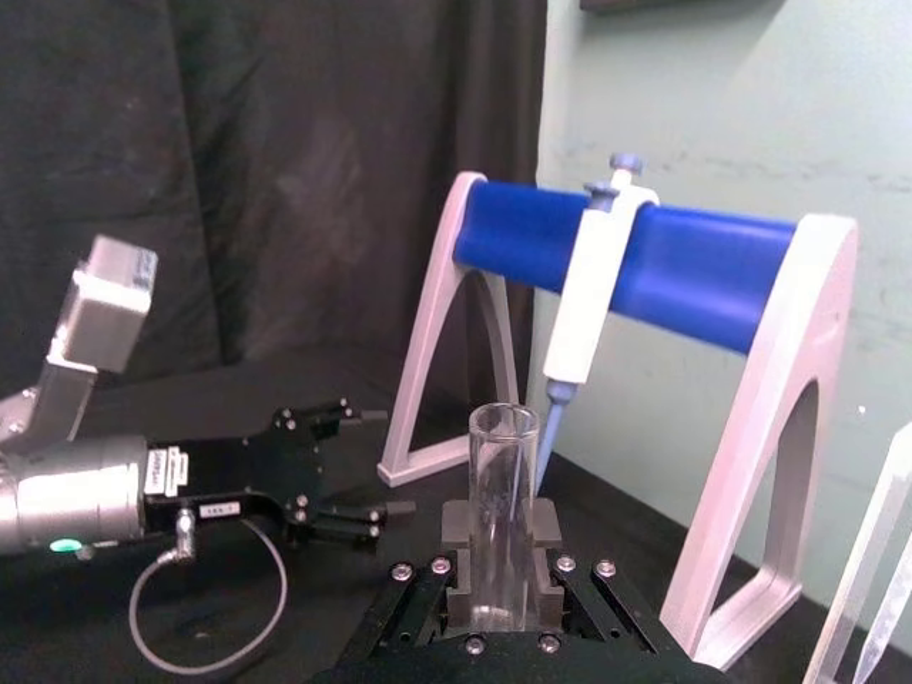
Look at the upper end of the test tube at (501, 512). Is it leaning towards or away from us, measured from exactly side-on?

towards

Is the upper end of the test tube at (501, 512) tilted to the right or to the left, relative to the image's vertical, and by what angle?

0°

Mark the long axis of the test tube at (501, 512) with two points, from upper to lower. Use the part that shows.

(501, 404) and (500, 631)

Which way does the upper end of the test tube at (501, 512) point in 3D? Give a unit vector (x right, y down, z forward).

x=-0.02, y=-0.97, z=-0.23

